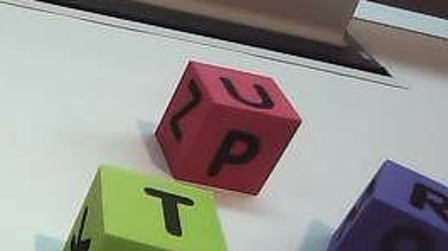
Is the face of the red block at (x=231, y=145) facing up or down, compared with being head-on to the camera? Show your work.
Normal (right, down, forward): x=0.26, y=0.50, z=-0.83
Result: down
